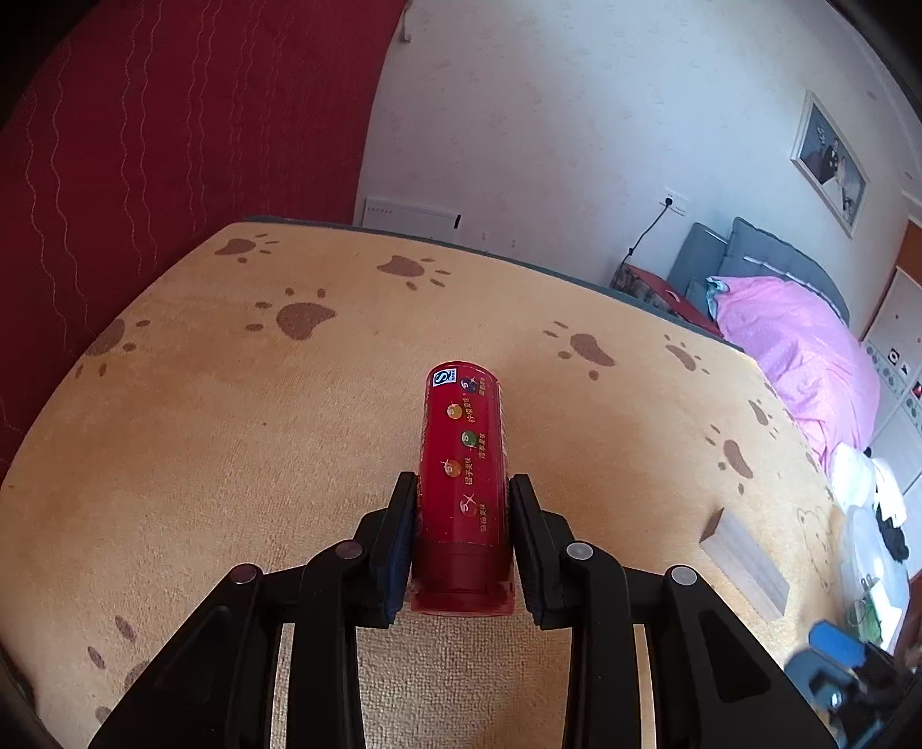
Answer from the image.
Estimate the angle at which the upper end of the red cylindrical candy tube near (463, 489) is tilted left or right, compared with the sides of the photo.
0 degrees.

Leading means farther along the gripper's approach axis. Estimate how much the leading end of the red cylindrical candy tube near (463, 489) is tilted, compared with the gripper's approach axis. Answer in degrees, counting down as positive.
-36

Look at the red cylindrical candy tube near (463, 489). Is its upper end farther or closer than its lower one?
Farther.

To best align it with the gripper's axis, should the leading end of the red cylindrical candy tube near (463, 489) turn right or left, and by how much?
0 degrees.

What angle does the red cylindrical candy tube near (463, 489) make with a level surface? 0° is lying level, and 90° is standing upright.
8 degrees.

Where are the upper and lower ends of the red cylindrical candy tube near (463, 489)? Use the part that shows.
(463, 360) and (463, 617)

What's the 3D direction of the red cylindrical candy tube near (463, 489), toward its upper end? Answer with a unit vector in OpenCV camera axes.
[0.00, -0.75, 0.66]

